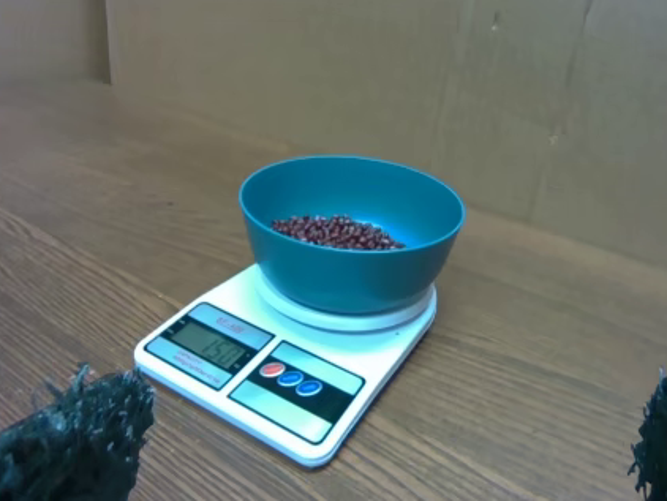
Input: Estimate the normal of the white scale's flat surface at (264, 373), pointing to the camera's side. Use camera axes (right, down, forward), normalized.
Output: x=0.01, y=-0.82, z=-0.58
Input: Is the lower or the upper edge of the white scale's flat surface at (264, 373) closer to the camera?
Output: the lower edge
